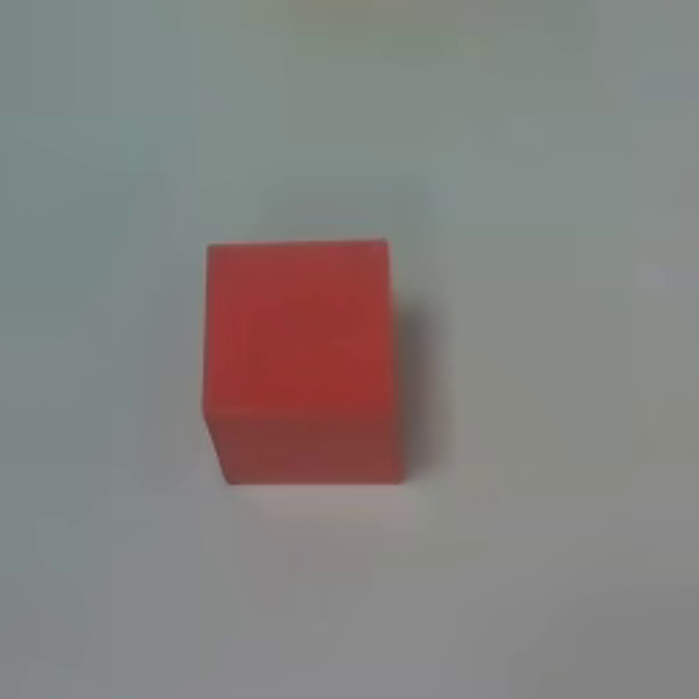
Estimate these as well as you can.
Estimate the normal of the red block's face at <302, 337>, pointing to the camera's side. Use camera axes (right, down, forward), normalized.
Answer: (-0.07, -0.41, -0.91)
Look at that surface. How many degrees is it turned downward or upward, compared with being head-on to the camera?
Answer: 25 deg up
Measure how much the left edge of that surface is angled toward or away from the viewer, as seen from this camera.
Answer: 6 deg away
